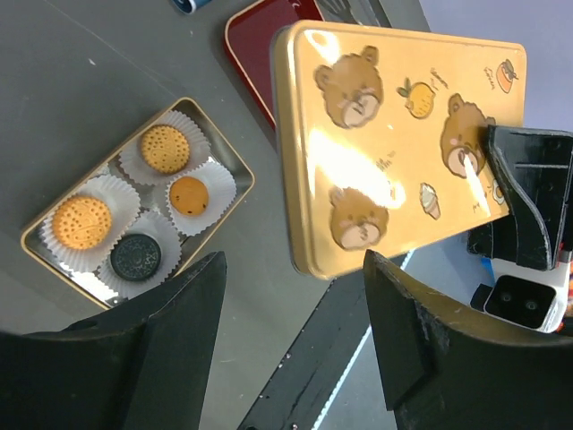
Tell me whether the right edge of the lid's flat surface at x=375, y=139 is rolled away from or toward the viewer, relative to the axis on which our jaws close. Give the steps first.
Normal (right, down, forward): (0.51, 0.13, -0.85)
Line between the fingertips: (1.00, 0.00, -0.03)
Result: Away from the viewer.

